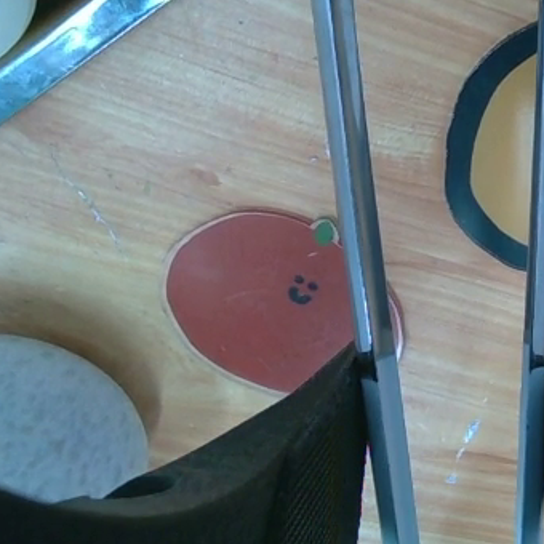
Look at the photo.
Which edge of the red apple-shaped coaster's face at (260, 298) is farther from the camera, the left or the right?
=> left
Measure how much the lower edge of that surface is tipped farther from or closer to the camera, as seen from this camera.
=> farther by 38 degrees
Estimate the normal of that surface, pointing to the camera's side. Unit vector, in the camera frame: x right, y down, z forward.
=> (-0.26, 0.57, -0.78)
